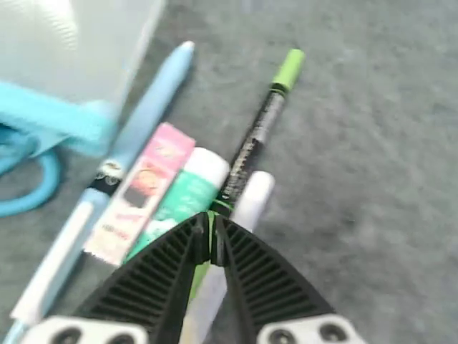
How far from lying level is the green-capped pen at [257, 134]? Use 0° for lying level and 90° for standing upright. 1 degree
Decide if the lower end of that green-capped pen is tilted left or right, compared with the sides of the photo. Left
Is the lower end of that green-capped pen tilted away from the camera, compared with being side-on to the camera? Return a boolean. False
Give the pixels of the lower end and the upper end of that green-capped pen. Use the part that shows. [220, 213] and [298, 49]
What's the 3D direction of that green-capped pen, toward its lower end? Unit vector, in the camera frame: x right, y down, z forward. (-0.42, 0.86, -0.29)
